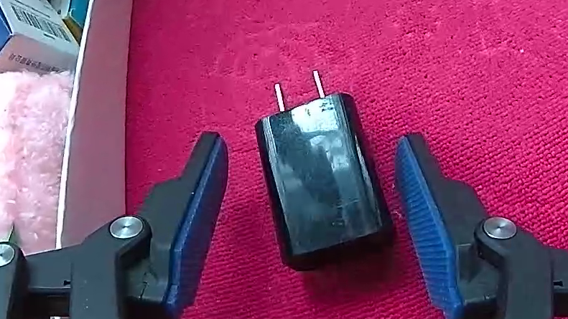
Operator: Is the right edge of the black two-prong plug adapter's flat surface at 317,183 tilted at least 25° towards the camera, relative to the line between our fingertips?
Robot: No
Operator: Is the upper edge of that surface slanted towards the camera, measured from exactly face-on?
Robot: No
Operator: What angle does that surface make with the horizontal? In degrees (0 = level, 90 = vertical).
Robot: 5°
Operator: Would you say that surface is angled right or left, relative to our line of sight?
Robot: Left
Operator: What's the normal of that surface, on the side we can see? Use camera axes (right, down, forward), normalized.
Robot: [-0.28, -0.32, -0.90]
